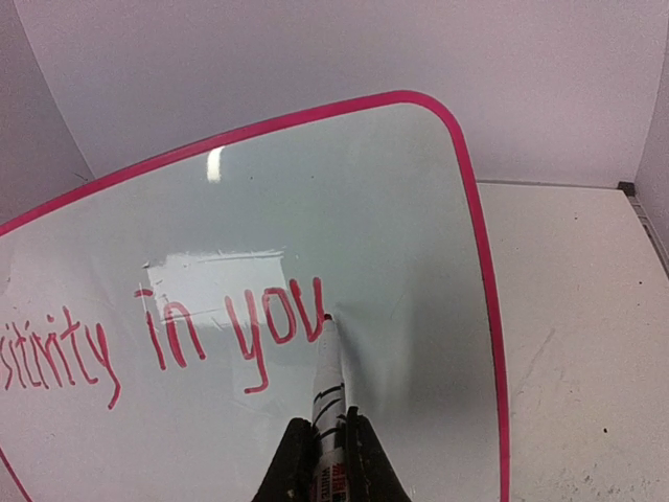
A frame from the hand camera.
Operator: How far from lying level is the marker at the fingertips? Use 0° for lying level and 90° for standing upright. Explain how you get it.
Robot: Ends: upper (328, 314); lower (332, 501)
Axis, lower to upper (right, down, forward): x=-0.03, y=-0.25, z=0.97
Up: x=-0.19, y=-0.73, z=-0.66
Result: 27 degrees
